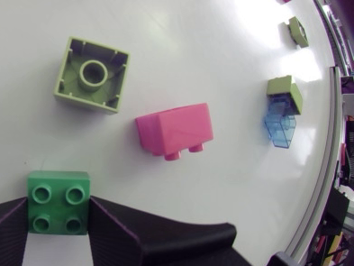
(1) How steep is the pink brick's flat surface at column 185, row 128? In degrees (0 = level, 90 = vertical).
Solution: 2 deg.
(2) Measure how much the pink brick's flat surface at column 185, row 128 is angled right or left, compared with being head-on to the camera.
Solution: 32 deg right.
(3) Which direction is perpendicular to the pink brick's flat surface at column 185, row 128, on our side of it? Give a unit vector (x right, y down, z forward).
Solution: [0.49, 0.02, -0.87]
